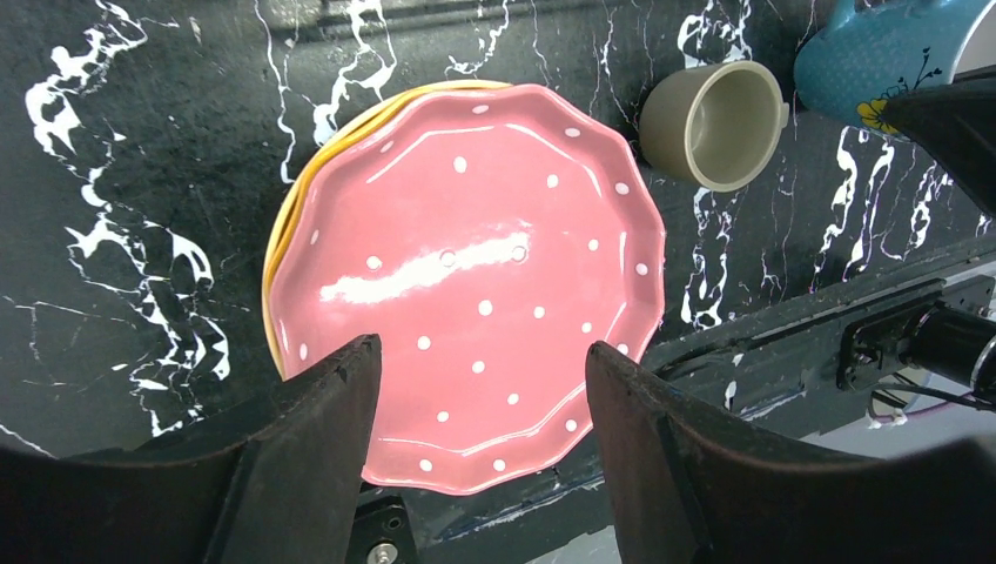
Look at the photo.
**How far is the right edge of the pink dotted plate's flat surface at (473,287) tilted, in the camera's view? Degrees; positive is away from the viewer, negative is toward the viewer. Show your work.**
Normal (right, down, forward): [0.43, 0.27, -0.86]
Result: 24

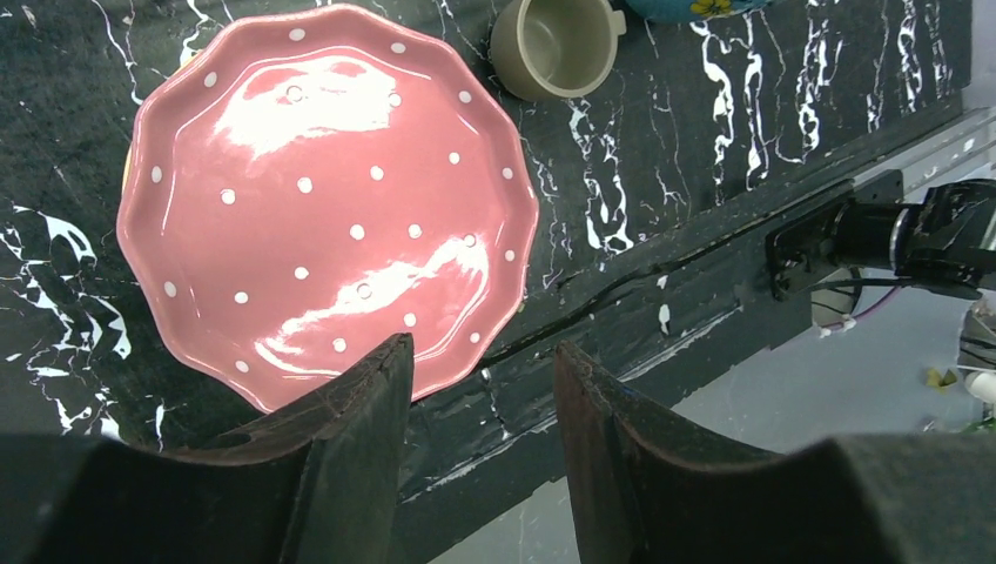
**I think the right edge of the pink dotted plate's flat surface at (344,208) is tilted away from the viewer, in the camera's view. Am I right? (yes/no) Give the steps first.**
Normal (right, down, forward): [0.47, 0.13, -0.87]
Result: Yes

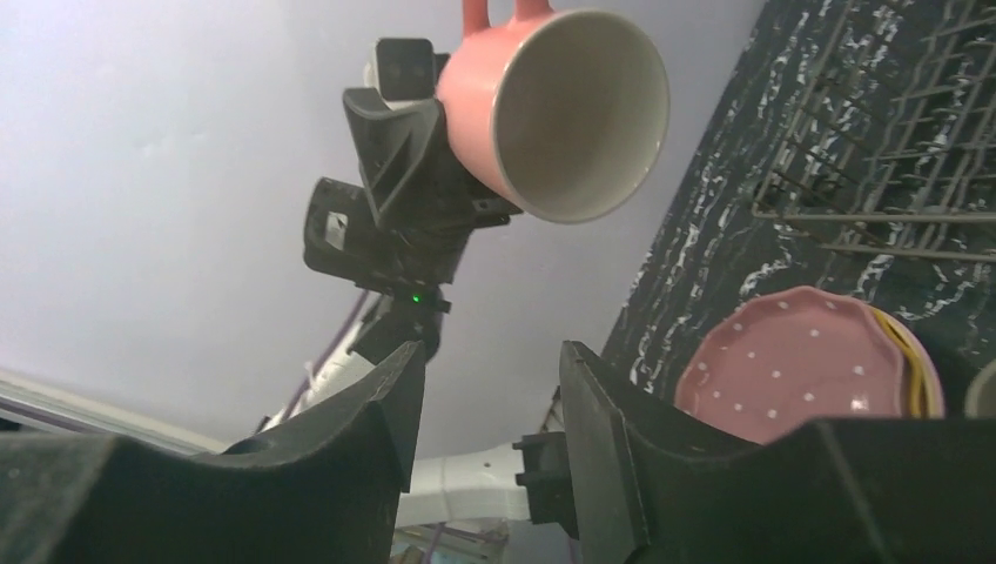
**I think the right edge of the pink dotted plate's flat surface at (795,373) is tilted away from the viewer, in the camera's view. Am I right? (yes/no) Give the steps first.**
Normal (right, down, forward): [-0.86, -0.42, -0.28]
Result: No

